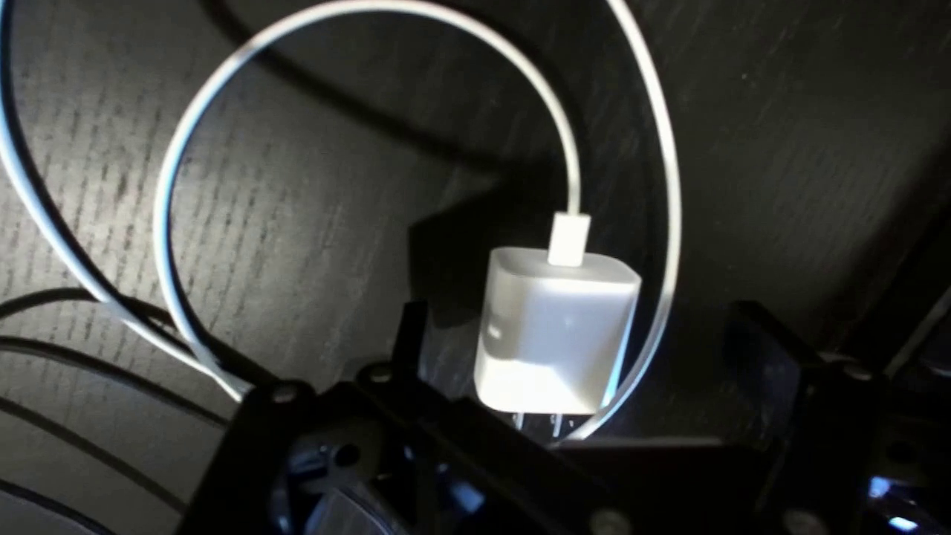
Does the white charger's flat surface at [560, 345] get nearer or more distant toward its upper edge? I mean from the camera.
nearer

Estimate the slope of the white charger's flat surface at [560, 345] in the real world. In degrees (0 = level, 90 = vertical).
2°

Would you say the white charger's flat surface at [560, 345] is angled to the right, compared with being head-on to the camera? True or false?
true

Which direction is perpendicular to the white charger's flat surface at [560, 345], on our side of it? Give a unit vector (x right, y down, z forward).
[0.10, 0.29, -0.95]

